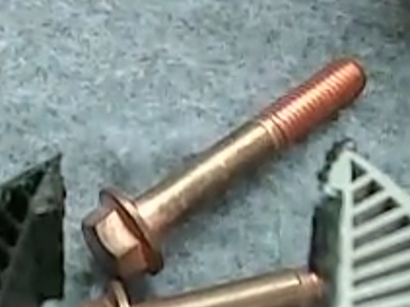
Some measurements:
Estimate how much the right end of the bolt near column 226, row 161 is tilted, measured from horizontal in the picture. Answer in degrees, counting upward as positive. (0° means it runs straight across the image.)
35
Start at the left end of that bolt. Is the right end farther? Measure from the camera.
Yep
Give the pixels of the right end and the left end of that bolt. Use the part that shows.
column 361, row 67 and column 92, row 255
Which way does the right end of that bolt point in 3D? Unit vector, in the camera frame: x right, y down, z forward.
[0.76, -0.52, 0.40]
